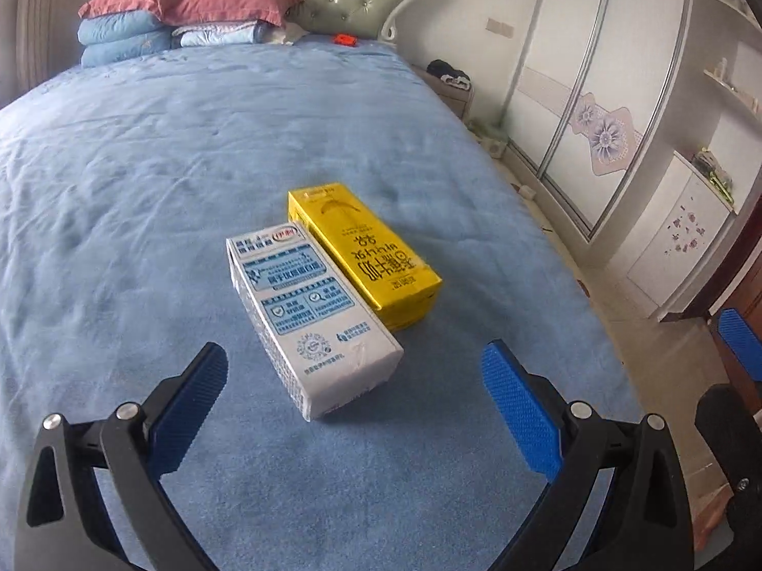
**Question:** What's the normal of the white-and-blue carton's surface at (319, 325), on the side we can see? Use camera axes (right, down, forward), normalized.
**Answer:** [0.20, -0.68, -0.71]

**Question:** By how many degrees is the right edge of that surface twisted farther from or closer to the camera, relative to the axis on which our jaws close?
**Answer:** 7° farther from the camera

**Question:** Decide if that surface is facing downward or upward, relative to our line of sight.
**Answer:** Upward

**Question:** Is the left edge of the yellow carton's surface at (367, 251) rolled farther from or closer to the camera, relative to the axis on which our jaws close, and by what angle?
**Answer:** 10° closer to the camera

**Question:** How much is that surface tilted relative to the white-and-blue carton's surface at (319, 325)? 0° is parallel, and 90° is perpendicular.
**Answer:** 2°

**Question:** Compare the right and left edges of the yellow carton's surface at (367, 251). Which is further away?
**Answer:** The right edge

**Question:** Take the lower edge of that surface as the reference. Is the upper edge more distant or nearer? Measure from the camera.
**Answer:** More distant

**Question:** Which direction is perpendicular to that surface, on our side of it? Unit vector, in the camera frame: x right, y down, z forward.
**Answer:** [0.24, -0.67, -0.71]

